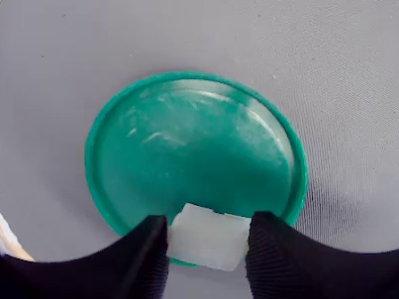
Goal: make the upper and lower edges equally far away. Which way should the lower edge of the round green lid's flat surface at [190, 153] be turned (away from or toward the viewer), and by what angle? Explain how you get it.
Normal (right, down, forward): [-0.18, 0.30, -0.94]
Result: Turn it toward the viewer by 19 degrees.
